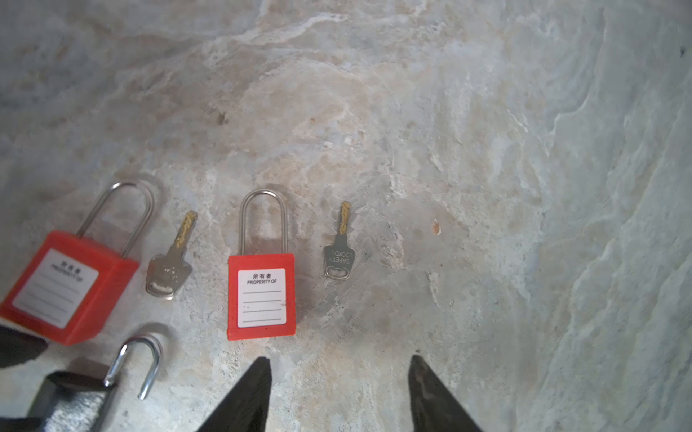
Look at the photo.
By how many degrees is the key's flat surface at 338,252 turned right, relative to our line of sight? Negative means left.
11
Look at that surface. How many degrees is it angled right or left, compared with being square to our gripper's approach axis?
11 degrees right
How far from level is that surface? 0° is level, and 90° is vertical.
1 degree
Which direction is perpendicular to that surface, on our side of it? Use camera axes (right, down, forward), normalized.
[0.22, -0.19, -0.96]
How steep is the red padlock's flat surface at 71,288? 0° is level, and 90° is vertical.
2 degrees
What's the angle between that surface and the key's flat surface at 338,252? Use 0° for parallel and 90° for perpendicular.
2 degrees
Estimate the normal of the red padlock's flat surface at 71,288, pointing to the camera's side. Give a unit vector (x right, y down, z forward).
[0.19, -0.19, -0.96]
